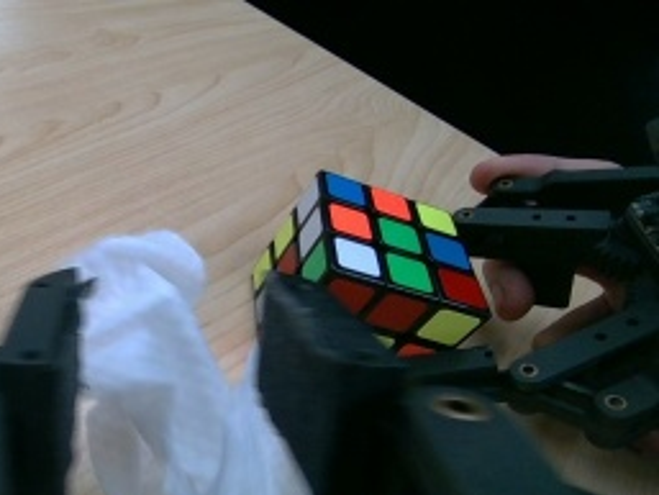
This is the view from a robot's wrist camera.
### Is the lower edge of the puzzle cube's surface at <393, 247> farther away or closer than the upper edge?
Closer.

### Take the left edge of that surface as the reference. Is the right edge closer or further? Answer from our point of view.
Further.

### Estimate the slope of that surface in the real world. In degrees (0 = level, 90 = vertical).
7°.

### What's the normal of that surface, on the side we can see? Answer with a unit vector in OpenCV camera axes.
[0.52, -0.62, -0.59]

